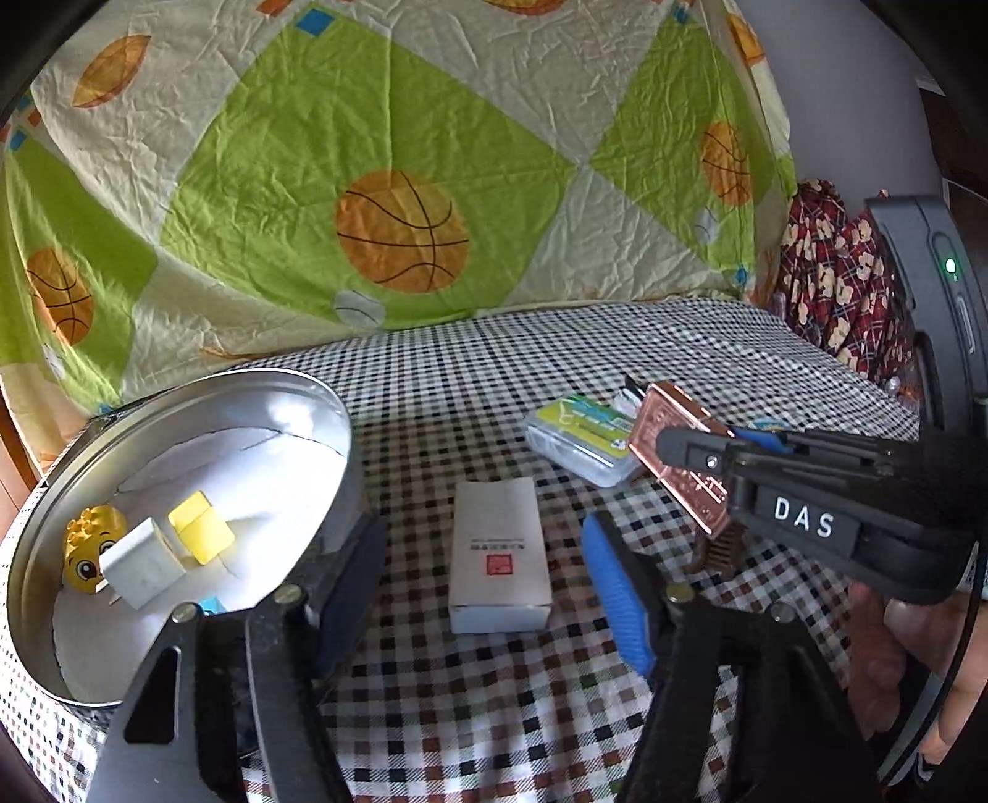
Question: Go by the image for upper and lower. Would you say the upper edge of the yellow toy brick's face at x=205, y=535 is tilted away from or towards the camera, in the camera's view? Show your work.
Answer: Normal (right, down, forward): x=0.84, y=0.19, z=-0.51
Result: towards

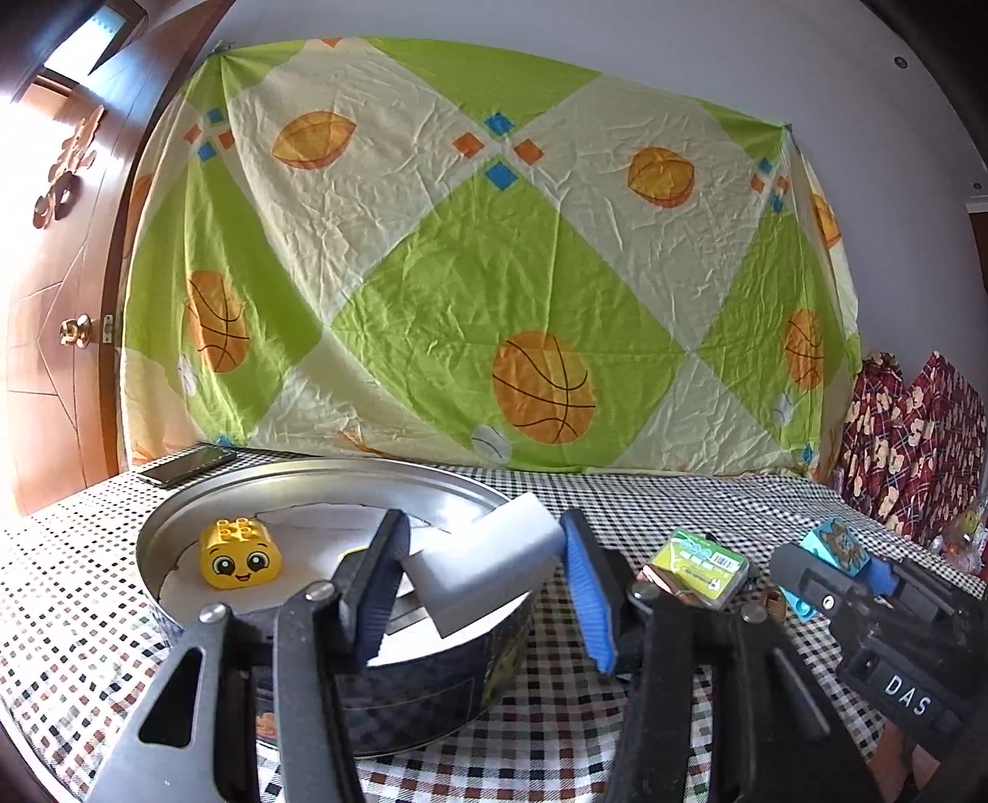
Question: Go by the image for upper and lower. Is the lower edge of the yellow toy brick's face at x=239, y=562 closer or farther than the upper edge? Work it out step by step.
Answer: Normal (right, down, forward): x=0.71, y=0.11, z=-0.70
Result: farther

